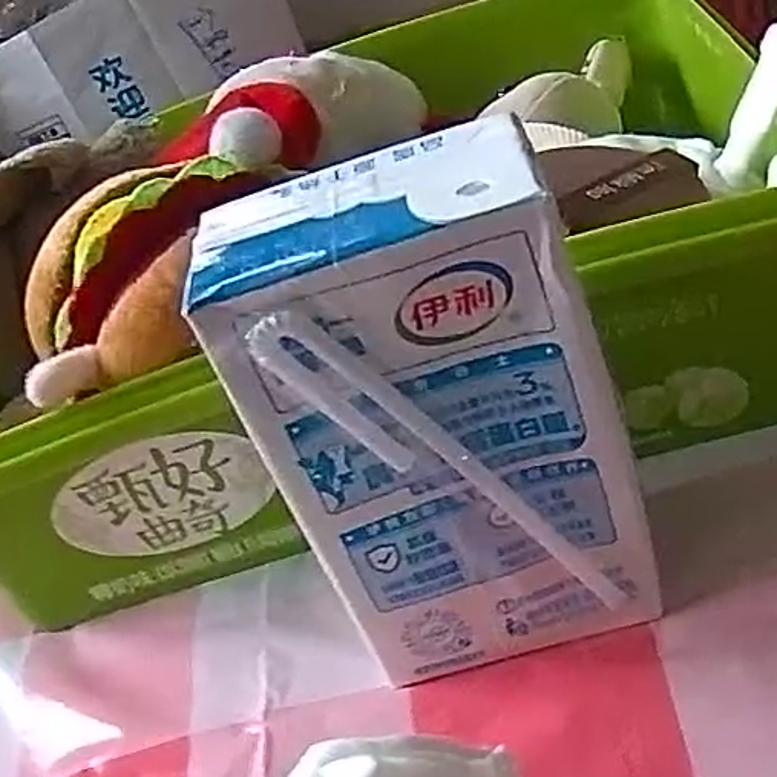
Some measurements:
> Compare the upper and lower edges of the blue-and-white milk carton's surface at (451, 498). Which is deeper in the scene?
lower
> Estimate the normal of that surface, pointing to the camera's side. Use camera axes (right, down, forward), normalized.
x=0.07, y=0.54, z=-0.84
